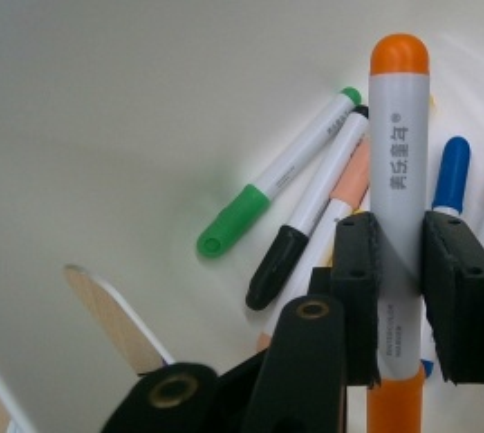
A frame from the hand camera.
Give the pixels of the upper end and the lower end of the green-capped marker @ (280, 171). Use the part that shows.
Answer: (357, 92) and (201, 254)
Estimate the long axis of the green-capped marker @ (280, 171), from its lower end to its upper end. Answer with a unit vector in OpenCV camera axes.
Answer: x=0.67, y=-0.73, z=0.08
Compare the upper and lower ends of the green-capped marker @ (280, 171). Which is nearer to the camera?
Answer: the lower end
